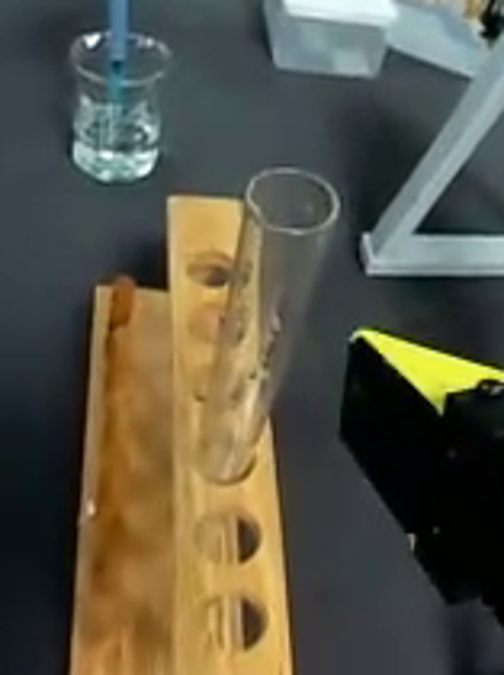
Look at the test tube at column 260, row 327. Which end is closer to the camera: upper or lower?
Upper.
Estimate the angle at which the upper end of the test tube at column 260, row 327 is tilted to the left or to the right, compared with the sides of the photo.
15° right.
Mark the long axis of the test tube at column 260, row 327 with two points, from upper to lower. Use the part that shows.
column 298, row 170 and column 214, row 481
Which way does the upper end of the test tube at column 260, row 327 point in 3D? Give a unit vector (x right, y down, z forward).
x=0.15, y=-0.60, z=-0.79
